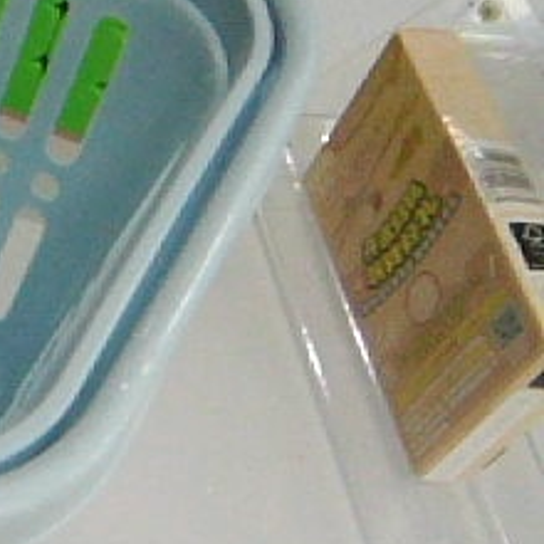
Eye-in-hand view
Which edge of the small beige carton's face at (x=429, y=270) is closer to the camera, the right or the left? right
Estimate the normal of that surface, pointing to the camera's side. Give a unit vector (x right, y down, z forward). (-0.88, -0.07, -0.47)
